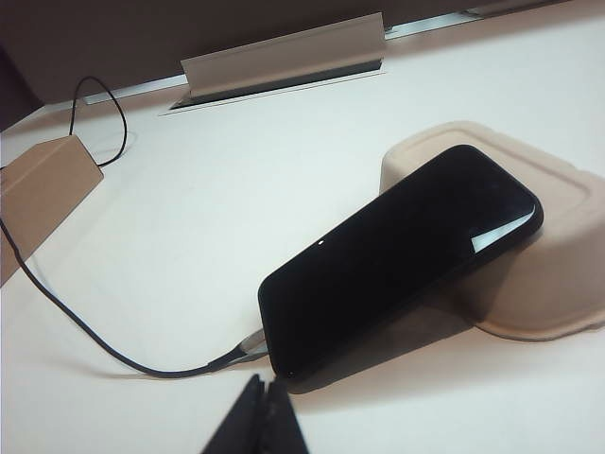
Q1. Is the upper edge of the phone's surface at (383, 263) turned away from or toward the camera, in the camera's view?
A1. away

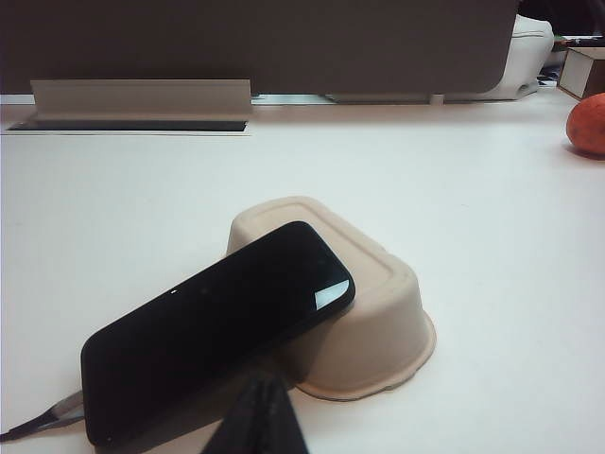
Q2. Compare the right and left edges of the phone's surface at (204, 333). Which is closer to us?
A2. right

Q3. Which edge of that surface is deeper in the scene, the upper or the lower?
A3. upper

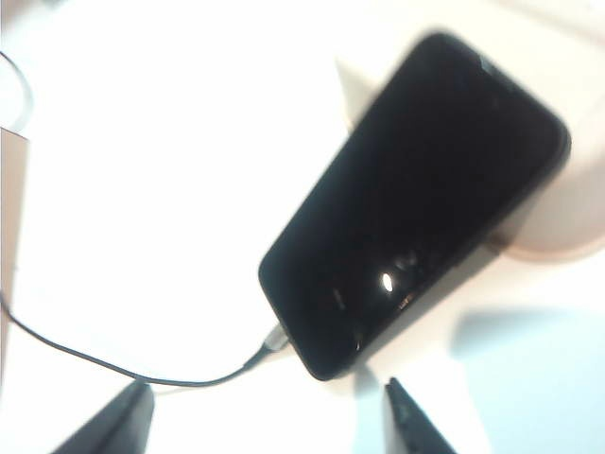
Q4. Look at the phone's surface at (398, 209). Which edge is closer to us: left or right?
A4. right

